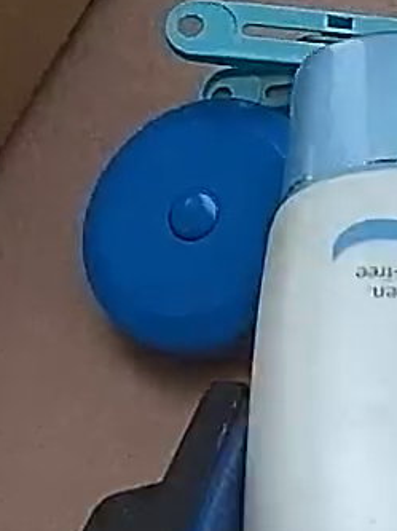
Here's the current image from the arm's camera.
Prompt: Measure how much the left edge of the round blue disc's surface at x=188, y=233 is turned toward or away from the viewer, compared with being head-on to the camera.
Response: 26 degrees away.

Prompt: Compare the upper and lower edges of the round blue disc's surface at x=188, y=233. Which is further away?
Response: Upper.

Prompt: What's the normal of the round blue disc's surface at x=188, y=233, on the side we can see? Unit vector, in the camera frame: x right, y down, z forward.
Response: [-0.40, -0.32, -0.86]

